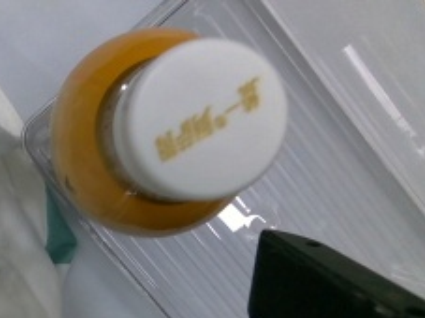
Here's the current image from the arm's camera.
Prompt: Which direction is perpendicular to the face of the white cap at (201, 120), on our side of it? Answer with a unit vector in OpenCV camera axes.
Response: [0.31, 0.01, -0.95]

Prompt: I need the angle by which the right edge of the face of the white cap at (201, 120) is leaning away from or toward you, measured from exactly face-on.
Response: 17° away.

